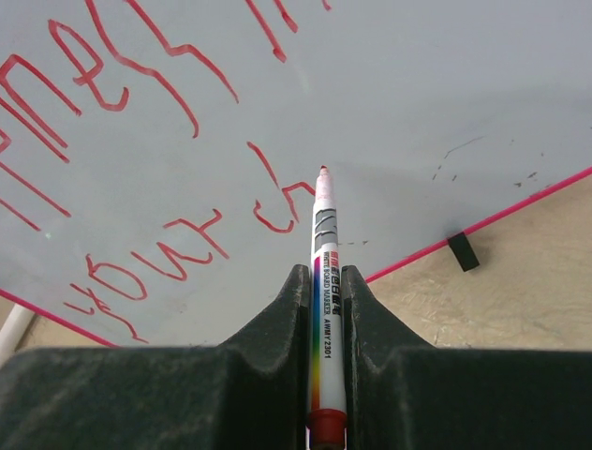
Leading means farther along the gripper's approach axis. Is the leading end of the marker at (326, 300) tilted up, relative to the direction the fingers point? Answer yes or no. no
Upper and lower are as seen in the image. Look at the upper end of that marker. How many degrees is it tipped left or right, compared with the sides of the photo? left by 1 degree
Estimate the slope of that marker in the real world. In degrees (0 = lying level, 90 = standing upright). 32 degrees
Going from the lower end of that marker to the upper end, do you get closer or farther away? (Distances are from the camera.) farther away
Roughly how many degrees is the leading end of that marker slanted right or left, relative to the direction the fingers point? left by 1 degree
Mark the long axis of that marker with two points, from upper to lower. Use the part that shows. (324, 166) and (328, 449)
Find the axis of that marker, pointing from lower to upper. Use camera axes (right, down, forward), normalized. (0.05, -0.51, 0.86)
